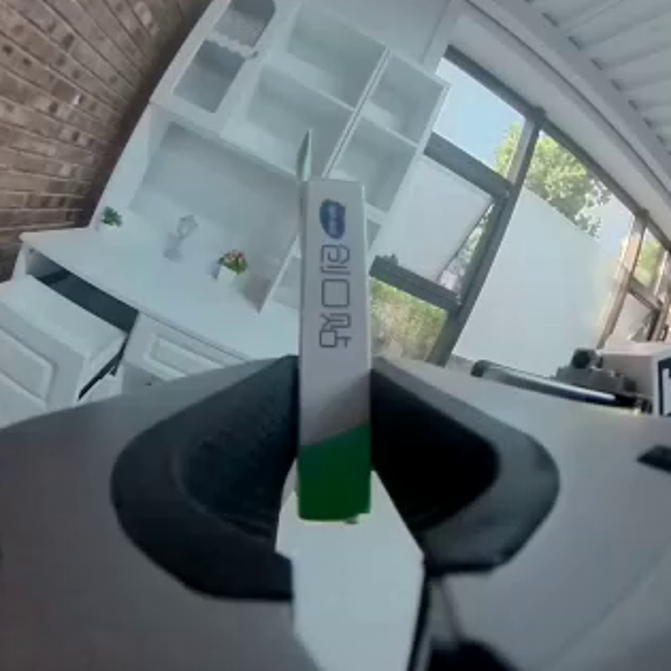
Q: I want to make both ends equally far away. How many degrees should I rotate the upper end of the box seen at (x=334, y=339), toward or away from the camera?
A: turn it toward the camera by 1 degree
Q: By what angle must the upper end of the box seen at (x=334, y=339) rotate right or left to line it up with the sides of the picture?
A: 0 degrees
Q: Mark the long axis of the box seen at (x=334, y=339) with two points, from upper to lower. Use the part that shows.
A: (x=334, y=177) and (x=332, y=521)
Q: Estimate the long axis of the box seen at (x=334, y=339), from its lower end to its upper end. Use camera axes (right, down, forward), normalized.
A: (0.00, -1.00, 0.03)
